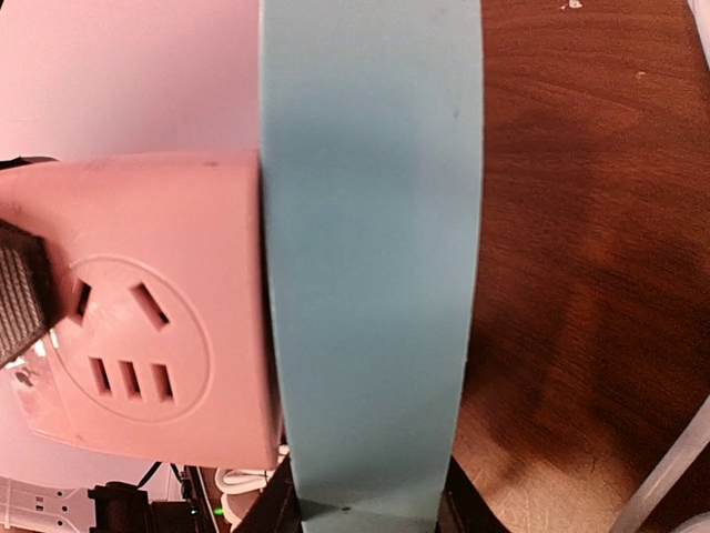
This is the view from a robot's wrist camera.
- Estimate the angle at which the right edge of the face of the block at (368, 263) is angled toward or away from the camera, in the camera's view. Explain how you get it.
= Normal (right, down, forward): x=0.02, y=0.27, z=-0.96
Result: 3 degrees away
